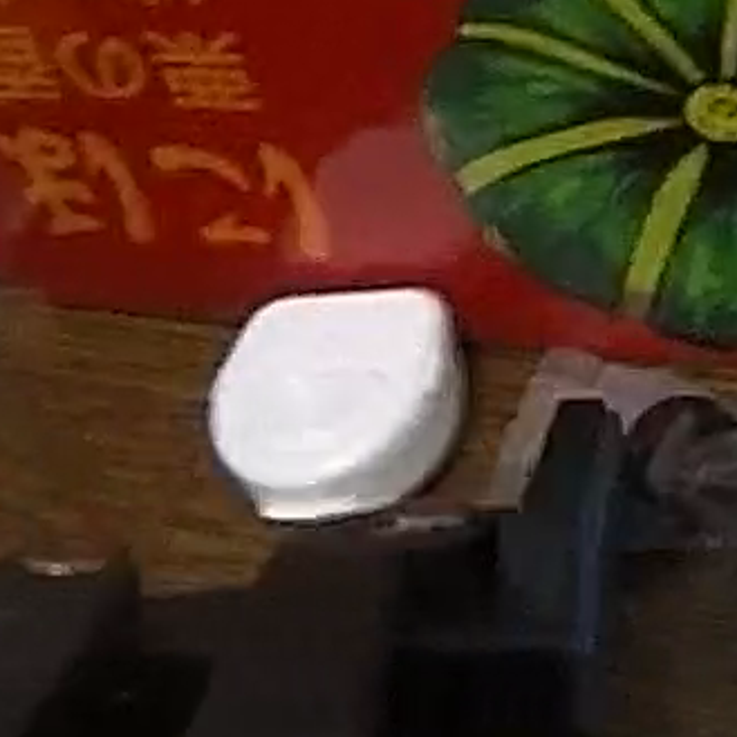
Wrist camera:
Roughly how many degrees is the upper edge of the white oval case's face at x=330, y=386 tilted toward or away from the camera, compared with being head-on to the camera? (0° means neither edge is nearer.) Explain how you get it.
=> Normal (right, down, forward): x=-0.26, y=-0.62, z=-0.74
Result: 40° away from the camera
